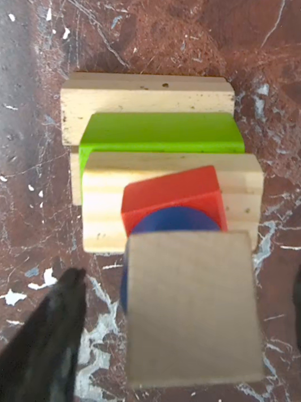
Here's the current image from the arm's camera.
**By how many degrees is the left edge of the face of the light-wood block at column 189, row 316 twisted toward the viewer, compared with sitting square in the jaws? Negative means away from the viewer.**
0

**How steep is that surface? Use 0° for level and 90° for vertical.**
42°

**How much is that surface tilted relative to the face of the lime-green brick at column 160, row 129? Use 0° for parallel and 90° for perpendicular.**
46°

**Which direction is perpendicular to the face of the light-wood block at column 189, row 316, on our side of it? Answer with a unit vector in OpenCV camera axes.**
x=-0.08, y=-0.15, z=-0.99

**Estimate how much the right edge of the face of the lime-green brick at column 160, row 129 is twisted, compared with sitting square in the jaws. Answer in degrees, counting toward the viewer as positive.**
-1

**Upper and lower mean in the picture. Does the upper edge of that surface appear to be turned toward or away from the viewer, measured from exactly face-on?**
Away from the viewer

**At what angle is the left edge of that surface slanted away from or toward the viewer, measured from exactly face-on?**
0°

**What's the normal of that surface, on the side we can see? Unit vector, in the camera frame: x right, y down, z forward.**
x=-0.01, y=-0.82, z=-0.57

